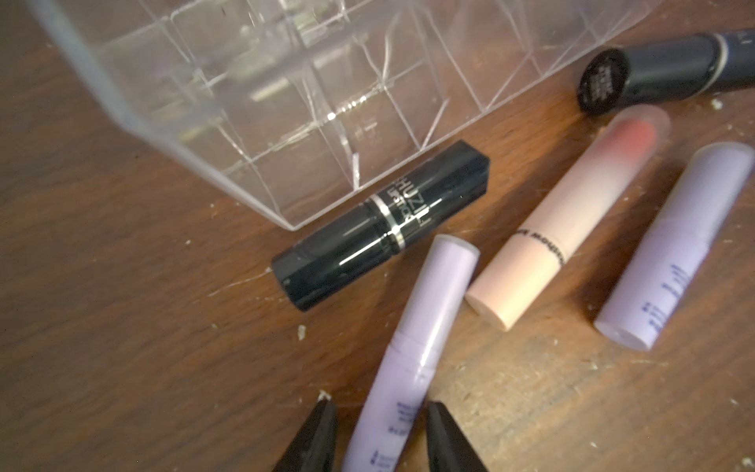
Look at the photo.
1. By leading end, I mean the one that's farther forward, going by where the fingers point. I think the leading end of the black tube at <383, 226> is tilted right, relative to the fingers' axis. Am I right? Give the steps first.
Ends: right <488, 158>; left <284, 290>
Axis, left to right (right, down, forward): [0.85, -0.51, 0.15]
Fingers: [0.00, -0.39, 0.92]
Result: yes
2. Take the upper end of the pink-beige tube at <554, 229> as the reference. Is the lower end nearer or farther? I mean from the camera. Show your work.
Ends: lower <482, 317>; upper <656, 106>
Axis, upper to lower (right, down, forward): [-0.69, 0.70, -0.16]
Result: nearer
